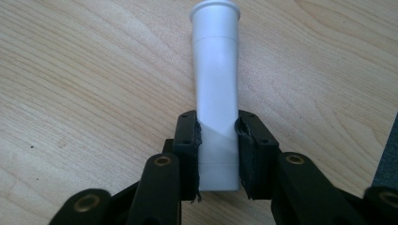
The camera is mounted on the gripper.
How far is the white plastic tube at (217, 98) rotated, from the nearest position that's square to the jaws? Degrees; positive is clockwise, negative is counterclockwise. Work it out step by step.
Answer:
Ends: upper (213, 0); lower (220, 190)
Axis, lower to upper (right, down, forward): [-0.03, -1.00, 0.03]
Fingers: [-0.01, -0.31, 0.95]
Result: -2
